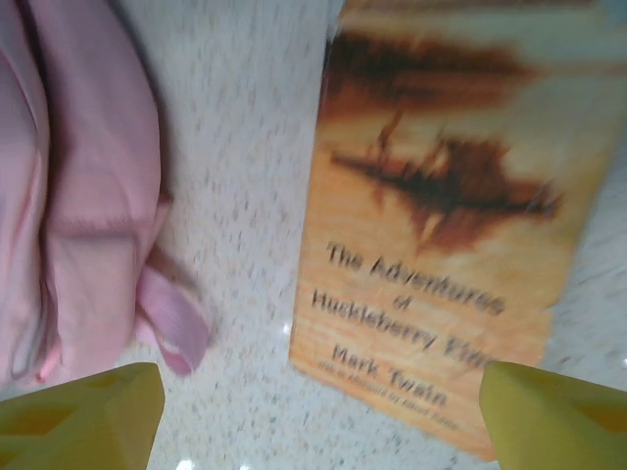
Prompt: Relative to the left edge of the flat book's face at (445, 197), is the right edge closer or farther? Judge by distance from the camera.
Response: closer

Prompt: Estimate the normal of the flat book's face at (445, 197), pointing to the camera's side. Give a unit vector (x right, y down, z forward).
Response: x=-0.54, y=0.20, z=-0.82

